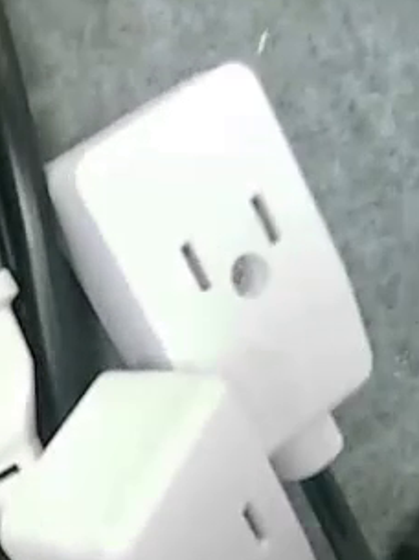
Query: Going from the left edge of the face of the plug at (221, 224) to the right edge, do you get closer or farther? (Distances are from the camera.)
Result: farther
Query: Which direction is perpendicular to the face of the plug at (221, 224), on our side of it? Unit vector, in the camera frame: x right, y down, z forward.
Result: x=0.49, y=-0.02, z=-0.87
